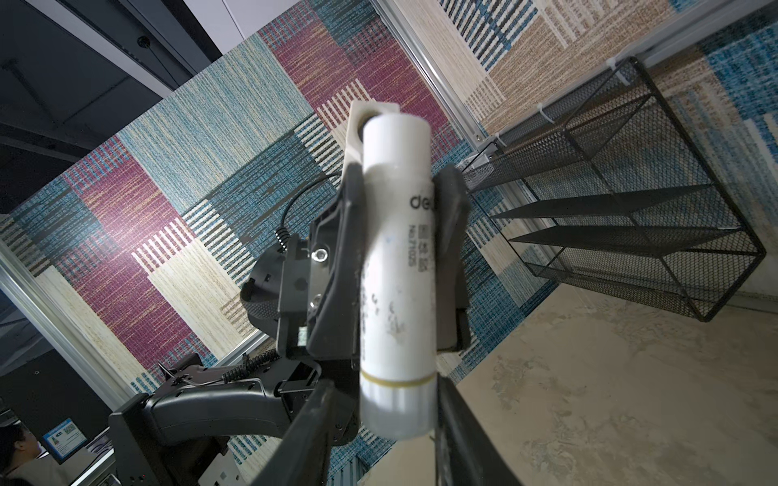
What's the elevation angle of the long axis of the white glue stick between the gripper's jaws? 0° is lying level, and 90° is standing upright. 51 deg
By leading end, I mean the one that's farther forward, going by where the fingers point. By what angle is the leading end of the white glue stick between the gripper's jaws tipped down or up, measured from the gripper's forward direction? 62 deg up
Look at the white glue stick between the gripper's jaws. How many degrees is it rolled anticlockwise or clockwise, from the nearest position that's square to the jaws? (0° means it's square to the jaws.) 0 deg
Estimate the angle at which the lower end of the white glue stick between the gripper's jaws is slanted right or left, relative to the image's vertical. 0 deg
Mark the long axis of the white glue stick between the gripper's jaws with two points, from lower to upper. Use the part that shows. 399,439 and 397,113
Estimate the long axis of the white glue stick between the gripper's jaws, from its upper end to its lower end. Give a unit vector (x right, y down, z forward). [0.01, 1.00, 0.00]
